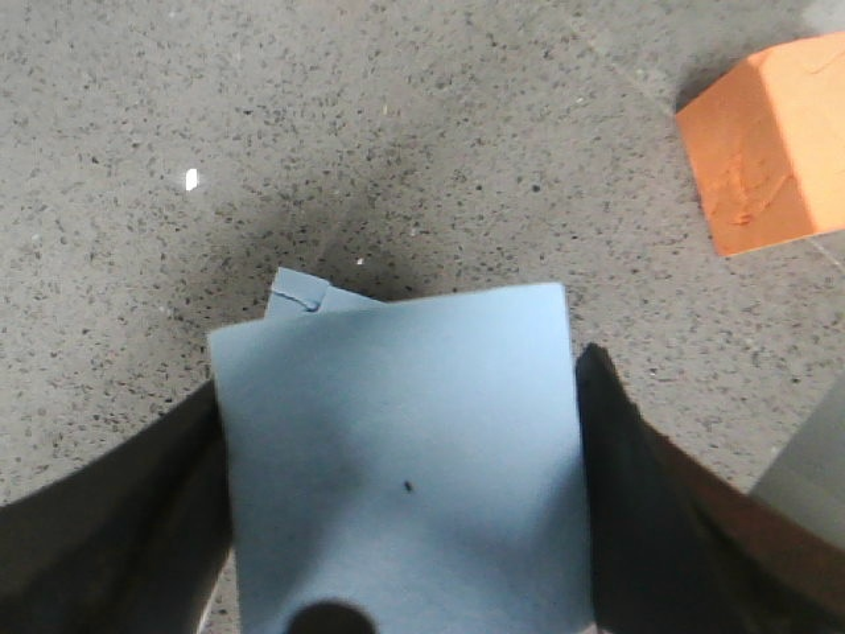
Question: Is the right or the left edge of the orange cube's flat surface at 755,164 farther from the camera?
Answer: The left edge

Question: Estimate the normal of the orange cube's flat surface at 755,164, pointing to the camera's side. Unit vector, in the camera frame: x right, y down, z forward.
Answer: (-0.96, 0.27, -0.06)

